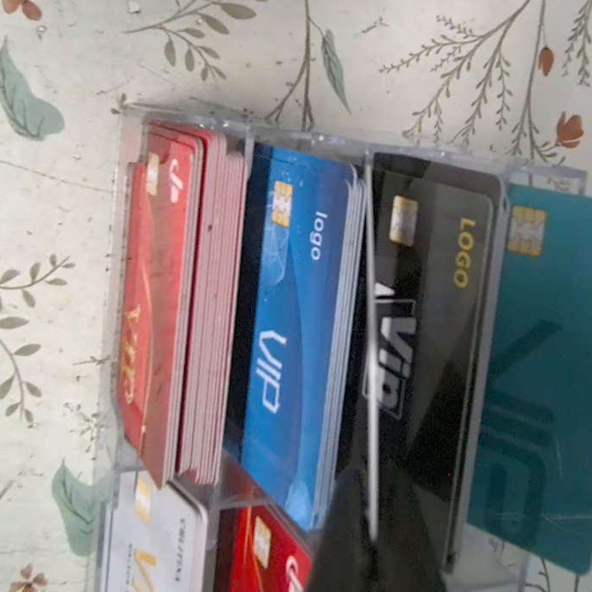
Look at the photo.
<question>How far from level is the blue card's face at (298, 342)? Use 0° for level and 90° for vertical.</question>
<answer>70 degrees</answer>
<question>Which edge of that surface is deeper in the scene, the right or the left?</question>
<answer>left</answer>
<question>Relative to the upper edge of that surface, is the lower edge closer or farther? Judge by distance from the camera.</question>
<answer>farther</answer>
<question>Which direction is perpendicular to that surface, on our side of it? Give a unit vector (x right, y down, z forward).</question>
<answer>x=-0.80, y=0.11, z=-0.59</answer>
